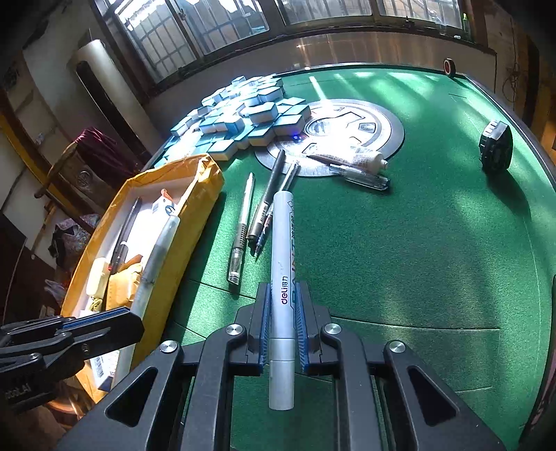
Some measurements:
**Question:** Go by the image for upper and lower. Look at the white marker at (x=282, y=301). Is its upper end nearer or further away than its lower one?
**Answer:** Further away.

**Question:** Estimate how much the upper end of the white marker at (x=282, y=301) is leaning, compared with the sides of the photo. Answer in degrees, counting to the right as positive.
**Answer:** 1

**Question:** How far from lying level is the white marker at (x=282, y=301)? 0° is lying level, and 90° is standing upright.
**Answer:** 3 deg.

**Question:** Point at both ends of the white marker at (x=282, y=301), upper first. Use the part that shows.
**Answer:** (x=283, y=190) and (x=280, y=410)

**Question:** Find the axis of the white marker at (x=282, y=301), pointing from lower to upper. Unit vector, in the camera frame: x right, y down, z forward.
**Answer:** [0.02, -0.83, 0.55]

